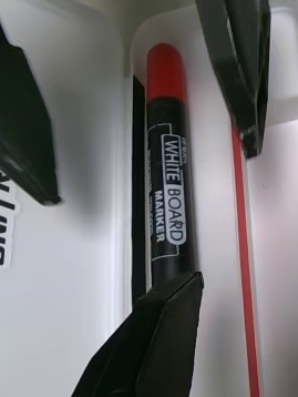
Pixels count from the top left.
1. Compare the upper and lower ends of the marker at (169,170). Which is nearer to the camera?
Lower.
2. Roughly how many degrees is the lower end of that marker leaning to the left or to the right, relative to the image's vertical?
Right by 2°.
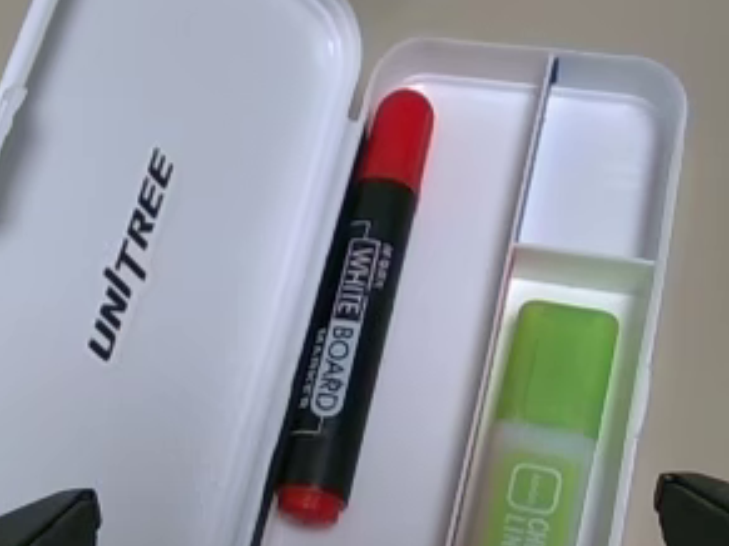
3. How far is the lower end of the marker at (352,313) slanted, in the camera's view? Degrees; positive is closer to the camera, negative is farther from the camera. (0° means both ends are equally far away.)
28
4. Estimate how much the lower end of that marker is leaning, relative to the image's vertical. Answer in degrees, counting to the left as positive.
14
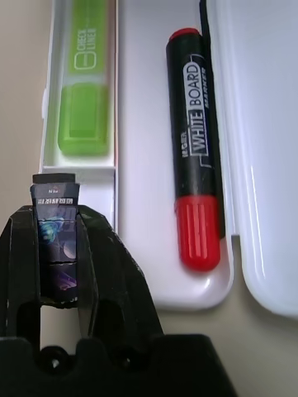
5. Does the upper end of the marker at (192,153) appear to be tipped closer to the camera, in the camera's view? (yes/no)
No.
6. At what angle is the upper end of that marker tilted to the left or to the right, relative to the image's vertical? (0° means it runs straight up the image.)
Left by 4°.
